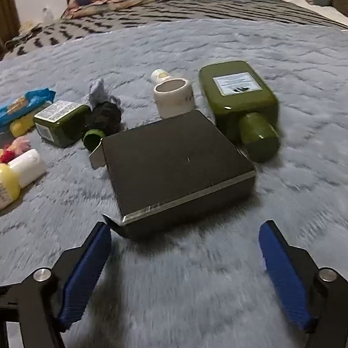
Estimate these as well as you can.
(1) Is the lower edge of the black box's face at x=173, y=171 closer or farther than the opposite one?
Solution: Closer.
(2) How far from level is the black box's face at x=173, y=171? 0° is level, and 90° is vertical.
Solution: 4°.
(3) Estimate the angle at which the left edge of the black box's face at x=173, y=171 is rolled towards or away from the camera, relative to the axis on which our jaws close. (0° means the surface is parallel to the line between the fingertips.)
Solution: Away from the camera by 4°.
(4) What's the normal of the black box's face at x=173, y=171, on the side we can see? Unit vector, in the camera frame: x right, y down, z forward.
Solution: [-0.09, -0.67, -0.74]
